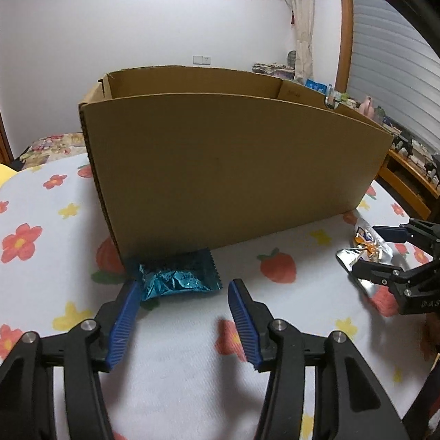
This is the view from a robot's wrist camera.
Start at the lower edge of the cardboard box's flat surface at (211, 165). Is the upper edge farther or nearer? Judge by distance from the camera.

Nearer.

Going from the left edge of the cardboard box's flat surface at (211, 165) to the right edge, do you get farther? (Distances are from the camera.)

Yes.

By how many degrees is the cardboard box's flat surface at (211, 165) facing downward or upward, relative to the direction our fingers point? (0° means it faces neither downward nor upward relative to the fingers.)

Down by 34 deg.

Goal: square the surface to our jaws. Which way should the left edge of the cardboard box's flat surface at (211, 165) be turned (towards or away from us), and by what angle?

Turn it away from us by 16 deg.

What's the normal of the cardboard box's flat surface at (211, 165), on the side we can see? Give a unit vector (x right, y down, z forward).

(0.38, 0.71, -0.59)

